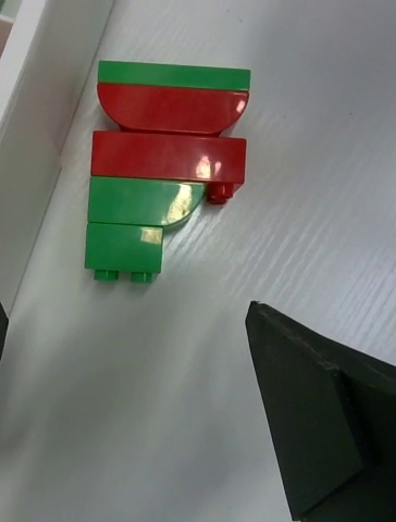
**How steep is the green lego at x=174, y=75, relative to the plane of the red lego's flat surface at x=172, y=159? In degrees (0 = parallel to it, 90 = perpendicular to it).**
0 deg

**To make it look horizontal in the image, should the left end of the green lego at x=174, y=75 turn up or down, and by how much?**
Turn it 4 deg down

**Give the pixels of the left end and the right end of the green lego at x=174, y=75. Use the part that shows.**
x=98, y=70 and x=250, y=80

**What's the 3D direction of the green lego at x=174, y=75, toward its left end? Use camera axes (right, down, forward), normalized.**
[-0.99, -0.07, -0.11]

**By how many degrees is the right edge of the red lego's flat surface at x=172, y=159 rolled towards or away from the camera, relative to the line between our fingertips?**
1 deg towards

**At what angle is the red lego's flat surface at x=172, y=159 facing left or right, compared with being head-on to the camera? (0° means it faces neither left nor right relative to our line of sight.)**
3 deg right

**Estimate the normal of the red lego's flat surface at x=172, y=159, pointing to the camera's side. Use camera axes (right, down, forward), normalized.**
[0.11, -0.03, -0.99]

